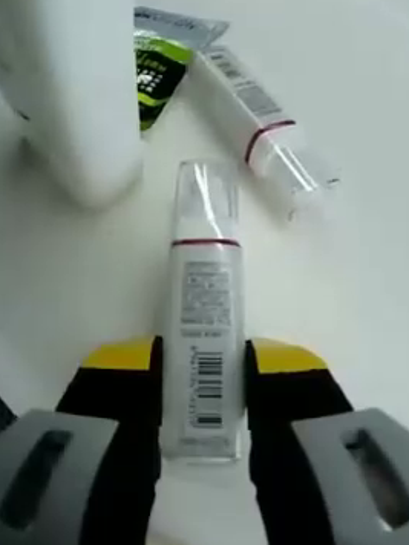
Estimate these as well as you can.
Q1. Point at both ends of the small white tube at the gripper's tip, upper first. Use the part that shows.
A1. (x=206, y=159) and (x=205, y=463)

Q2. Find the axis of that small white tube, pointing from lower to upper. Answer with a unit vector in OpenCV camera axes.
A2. (0.01, -0.96, 0.28)

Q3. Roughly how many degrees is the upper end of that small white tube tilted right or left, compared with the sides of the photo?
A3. 0°

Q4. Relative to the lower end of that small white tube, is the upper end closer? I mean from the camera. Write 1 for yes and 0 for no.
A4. 0

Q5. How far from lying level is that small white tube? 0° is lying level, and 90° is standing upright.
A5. 3°

